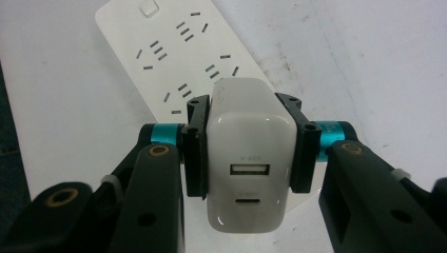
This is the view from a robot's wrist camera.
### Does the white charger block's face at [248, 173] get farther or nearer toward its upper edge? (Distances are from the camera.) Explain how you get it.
Normal (right, down, forward): [-0.02, 0.35, -0.94]
Result: nearer

